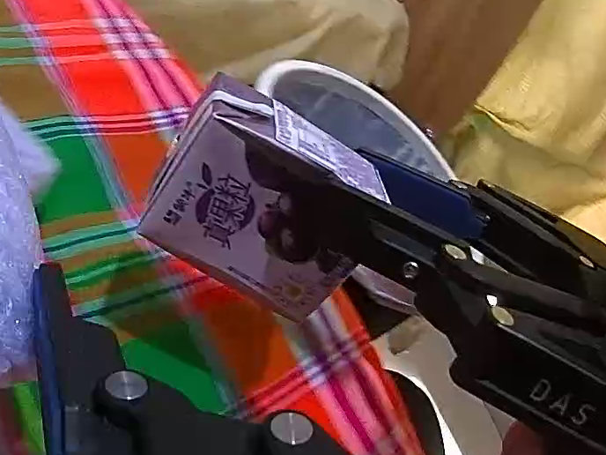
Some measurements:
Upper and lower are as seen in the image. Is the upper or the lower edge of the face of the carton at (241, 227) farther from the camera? Lower
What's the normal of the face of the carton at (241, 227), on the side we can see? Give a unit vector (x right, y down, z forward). x=0.00, y=0.54, z=-0.84
